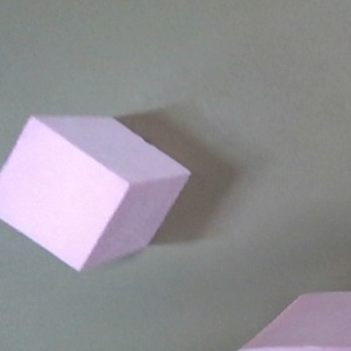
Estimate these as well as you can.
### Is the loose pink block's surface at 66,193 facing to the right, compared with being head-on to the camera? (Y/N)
N

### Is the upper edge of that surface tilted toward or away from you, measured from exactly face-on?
Toward

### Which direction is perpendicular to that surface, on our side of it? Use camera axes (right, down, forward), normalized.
x=-0.51, y=0.11, z=-0.85

